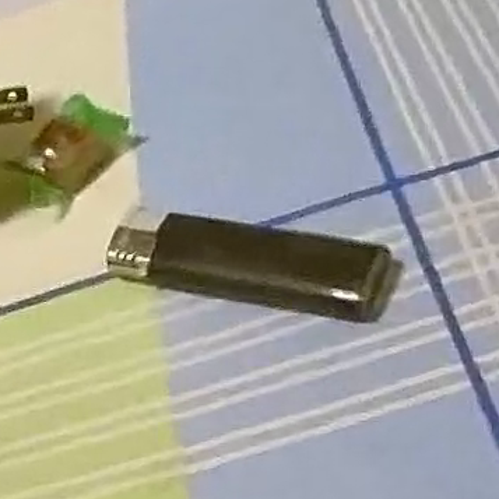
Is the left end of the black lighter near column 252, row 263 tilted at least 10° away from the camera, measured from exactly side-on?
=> Yes.
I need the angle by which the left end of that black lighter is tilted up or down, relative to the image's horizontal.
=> 10° up.
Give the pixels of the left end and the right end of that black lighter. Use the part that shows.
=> column 109, row 238 and column 395, row 288
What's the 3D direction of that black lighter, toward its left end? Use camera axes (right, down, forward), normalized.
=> [-0.90, -0.15, 0.42]
